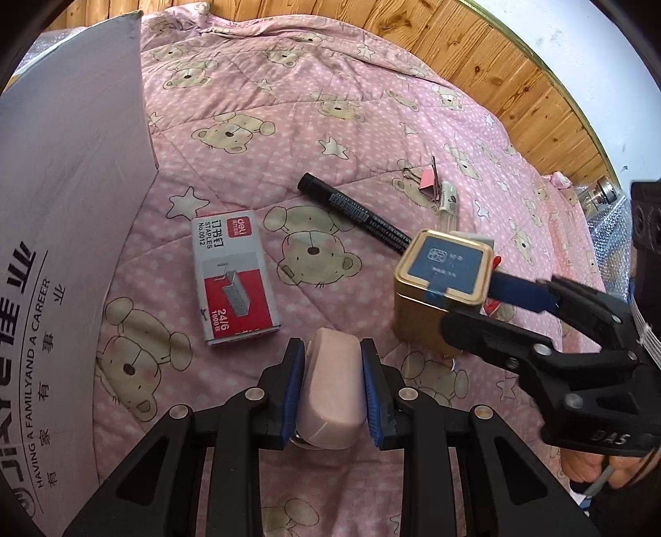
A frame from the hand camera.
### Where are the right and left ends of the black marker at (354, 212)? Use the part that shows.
(406, 248) and (300, 179)

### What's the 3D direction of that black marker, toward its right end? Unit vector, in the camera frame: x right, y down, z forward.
[0.85, 0.53, 0.08]

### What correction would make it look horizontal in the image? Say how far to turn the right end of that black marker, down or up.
turn it 33 deg up

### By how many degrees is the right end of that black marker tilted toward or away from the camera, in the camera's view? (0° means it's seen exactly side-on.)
3 deg away from the camera

